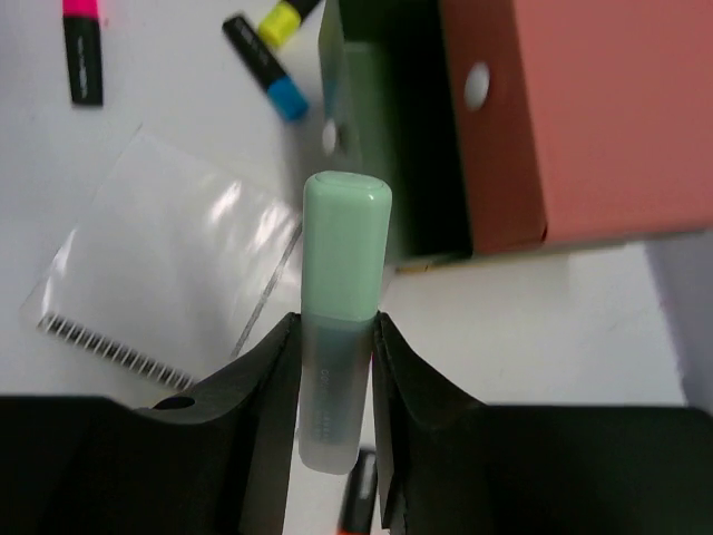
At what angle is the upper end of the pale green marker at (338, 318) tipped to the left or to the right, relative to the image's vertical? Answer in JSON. {"direction": "right", "degrees": 3}
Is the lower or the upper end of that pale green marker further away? Lower
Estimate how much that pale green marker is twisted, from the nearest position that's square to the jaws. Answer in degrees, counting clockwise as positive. 3
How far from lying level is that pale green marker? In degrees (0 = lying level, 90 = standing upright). 27°
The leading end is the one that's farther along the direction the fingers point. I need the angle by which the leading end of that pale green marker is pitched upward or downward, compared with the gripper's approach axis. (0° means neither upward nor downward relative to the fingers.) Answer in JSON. {"direction": "up", "degrees": 62}
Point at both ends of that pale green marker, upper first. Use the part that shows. (344, 173) and (331, 472)
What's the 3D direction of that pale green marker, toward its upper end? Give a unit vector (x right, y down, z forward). x=0.06, y=-0.93, z=-0.37
